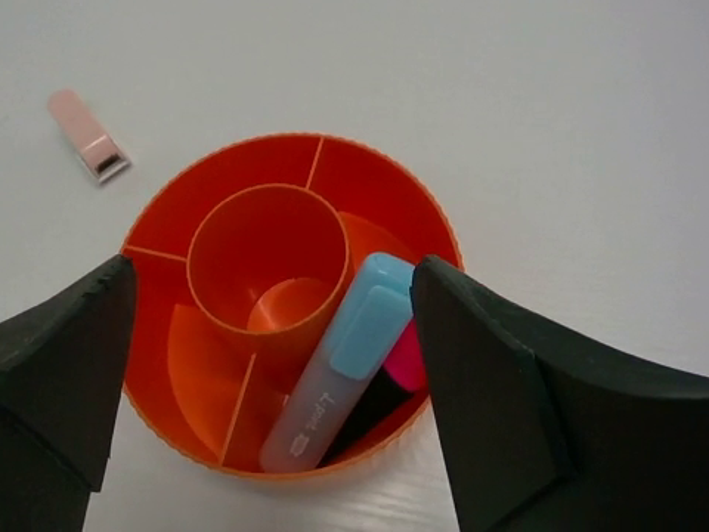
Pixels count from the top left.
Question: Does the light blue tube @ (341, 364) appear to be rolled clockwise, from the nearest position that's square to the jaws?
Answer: Yes.

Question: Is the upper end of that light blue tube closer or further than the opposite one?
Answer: Closer.

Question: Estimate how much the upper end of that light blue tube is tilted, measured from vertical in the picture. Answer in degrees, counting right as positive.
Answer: 29

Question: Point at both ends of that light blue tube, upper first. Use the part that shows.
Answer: (400, 257) and (278, 479)

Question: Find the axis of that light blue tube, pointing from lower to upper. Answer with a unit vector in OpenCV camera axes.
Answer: [0.41, -0.79, -0.46]

